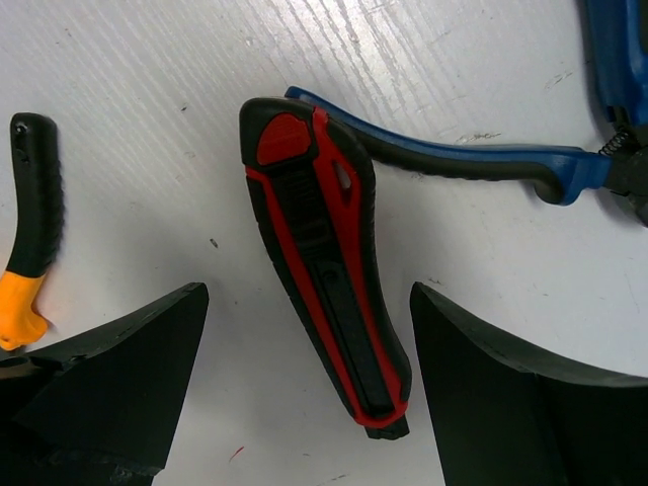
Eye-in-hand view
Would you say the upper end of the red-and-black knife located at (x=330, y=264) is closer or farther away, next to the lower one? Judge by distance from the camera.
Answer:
closer
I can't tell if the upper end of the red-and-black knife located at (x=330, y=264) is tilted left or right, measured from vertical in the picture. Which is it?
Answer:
left
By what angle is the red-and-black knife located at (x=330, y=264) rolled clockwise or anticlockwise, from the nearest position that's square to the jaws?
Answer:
anticlockwise by 17 degrees
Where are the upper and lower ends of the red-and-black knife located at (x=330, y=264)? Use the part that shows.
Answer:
(x=275, y=92) and (x=387, y=441)
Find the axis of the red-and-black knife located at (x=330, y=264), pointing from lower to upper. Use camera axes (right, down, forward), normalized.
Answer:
(-0.27, -0.84, -0.48)
